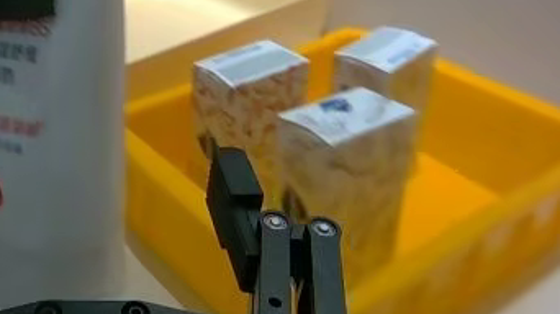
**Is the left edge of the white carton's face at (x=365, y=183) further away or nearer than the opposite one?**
Nearer

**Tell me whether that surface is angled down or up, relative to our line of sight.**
Down

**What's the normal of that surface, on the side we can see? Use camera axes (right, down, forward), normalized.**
x=0.67, y=0.43, z=-0.60

